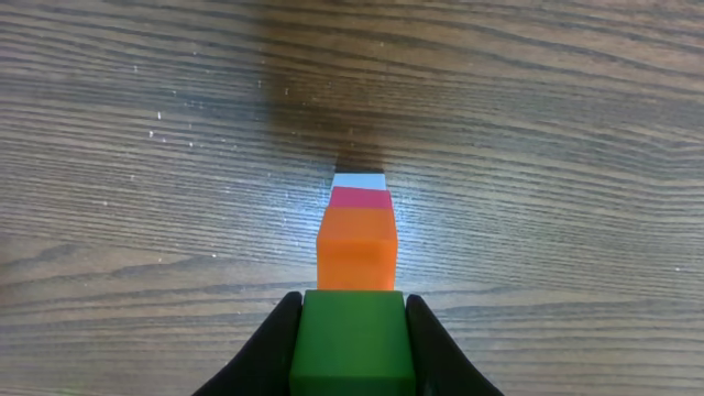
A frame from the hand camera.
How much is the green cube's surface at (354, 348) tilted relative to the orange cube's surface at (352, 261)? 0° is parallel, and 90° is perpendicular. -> 79°.
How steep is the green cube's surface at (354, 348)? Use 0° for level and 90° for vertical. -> 82°.
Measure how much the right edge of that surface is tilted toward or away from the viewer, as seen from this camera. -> 4° away.
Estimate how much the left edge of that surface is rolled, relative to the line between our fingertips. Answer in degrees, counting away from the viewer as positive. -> -1
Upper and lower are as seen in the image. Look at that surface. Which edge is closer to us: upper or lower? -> Lower.
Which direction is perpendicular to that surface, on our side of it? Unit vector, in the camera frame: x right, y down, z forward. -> (0.04, -0.88, -0.48)
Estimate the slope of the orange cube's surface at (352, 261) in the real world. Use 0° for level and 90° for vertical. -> 4°.
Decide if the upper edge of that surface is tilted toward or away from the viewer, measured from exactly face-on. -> Toward.
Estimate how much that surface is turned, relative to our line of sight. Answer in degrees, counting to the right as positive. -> -3
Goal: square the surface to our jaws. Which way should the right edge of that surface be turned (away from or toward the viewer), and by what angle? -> Turn it 2° away from the viewer.
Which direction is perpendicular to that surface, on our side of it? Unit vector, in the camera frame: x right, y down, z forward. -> (-0.04, 0.30, -0.95)
